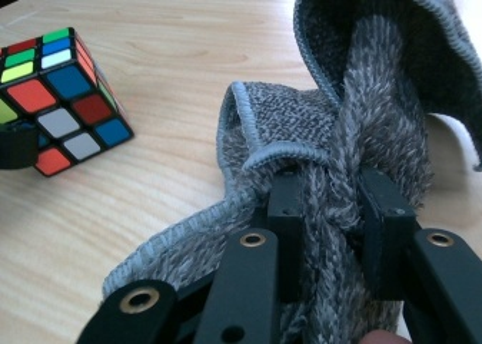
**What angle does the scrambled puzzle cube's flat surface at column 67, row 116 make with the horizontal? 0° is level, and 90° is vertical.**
88 deg

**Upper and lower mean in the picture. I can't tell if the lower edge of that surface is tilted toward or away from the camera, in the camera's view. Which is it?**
away

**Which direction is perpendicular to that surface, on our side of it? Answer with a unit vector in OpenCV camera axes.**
[0.41, 0.62, -0.67]

